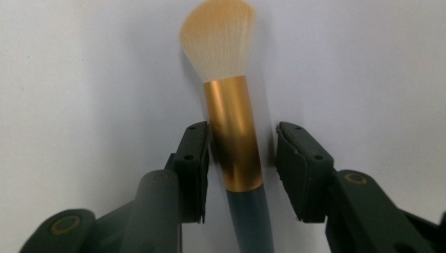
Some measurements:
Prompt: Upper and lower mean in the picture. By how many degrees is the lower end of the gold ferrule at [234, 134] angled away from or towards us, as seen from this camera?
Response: 11° away from us

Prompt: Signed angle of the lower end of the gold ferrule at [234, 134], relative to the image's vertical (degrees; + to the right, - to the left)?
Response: 11

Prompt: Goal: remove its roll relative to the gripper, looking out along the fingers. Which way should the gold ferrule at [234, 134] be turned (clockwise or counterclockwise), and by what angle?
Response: Turn it 12° clockwise

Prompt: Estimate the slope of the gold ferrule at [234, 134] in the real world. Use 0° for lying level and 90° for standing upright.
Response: 1°

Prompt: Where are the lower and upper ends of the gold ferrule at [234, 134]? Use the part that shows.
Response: [246, 191] and [223, 79]

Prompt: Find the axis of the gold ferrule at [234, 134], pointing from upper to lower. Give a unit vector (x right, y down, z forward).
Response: (0.20, 0.97, 0.13)

